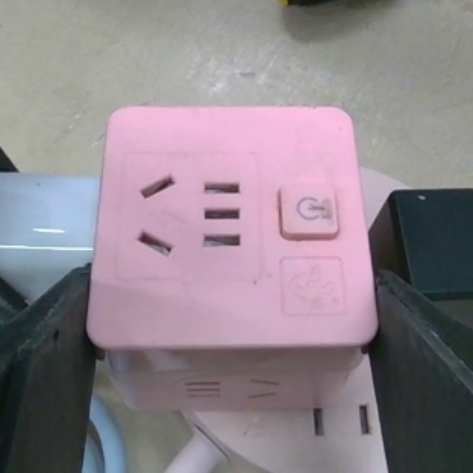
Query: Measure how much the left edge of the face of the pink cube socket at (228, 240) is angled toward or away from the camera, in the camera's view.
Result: 1° away
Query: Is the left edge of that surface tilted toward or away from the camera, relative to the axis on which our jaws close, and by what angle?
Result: 0°
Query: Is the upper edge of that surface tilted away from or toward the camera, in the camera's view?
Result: Away
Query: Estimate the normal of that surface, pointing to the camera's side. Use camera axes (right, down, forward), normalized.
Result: [0.00, -0.40, -0.92]
